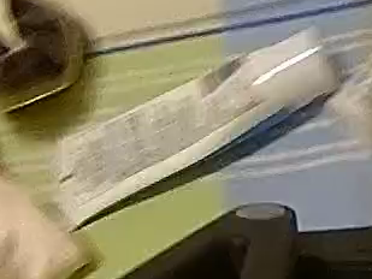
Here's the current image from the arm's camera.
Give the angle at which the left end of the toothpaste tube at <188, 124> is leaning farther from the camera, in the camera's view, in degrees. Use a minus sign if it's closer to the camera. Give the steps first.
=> Ends: left <52, 196>; right <327, 53>
Axis, right to left (right, down, forward): [-0.83, 0.42, 0.36]
Result: 21
